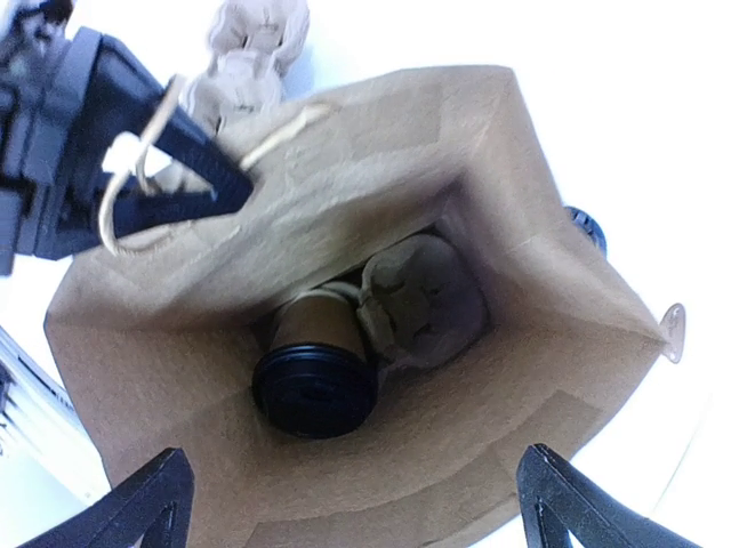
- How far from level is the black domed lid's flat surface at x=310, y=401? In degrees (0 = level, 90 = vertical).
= 26°.
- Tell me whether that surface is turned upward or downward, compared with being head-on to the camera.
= Downward.
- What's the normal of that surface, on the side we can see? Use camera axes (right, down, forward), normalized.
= x=0.05, y=0.37, z=-0.93
